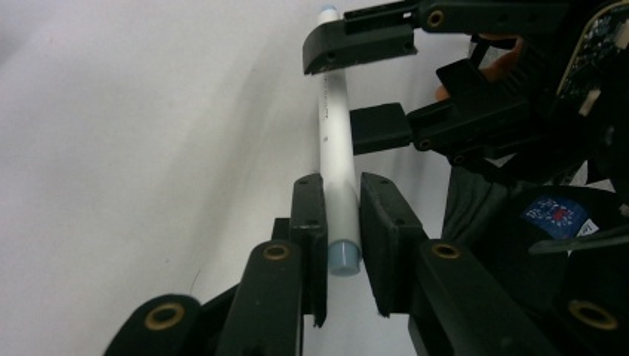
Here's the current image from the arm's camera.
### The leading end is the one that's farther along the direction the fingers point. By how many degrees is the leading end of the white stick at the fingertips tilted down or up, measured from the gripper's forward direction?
Up by 40 degrees

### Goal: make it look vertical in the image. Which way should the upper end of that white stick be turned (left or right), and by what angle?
Turn it right by 4 degrees

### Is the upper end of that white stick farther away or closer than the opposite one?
Farther away

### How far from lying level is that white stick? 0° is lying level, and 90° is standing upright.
9 degrees

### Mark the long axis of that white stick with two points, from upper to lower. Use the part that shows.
332,70 and 347,275

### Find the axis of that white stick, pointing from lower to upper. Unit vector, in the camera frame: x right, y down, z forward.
(-0.02, -0.85, 0.53)

